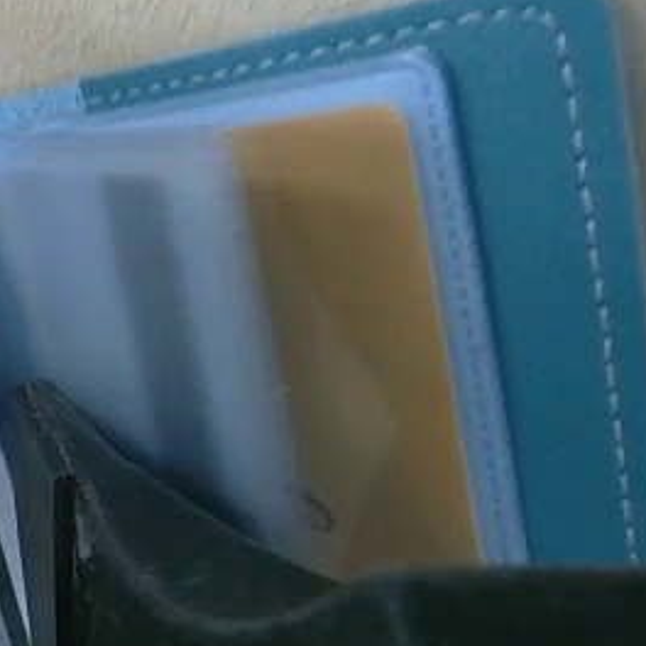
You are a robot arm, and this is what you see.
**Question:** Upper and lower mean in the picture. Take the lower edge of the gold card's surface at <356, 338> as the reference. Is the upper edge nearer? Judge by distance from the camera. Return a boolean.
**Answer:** true

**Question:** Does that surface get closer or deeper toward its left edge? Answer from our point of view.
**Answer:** deeper

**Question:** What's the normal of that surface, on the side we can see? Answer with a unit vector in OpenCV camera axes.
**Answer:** [-0.34, 0.36, -0.87]

